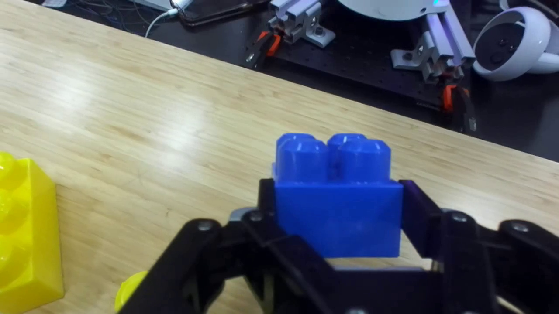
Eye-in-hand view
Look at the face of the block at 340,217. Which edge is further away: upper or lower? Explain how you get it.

Normal (right, down, forward): x=0.07, y=0.13, z=-0.99
Result: Lower.

